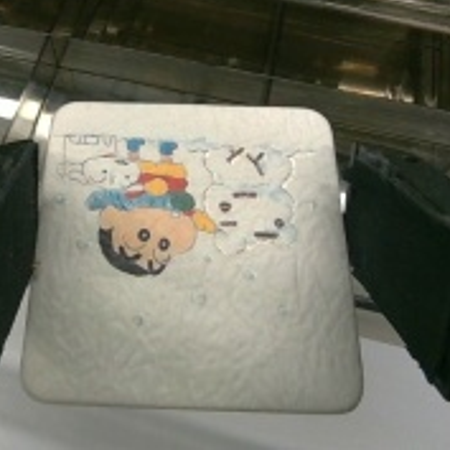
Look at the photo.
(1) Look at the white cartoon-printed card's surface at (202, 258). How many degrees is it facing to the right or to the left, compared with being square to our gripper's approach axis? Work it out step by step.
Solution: Normal (right, down, forward): (0.09, -0.24, -0.97)
Fingers: (-0.14, -0.44, 0.89)
Result: 4° to the left
